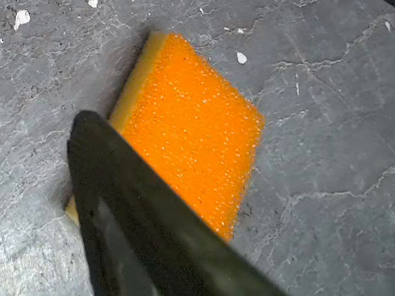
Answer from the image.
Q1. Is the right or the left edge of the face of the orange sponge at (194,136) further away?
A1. the right edge

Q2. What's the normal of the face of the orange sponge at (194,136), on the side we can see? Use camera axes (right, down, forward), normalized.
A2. [0.71, 0.01, -0.71]

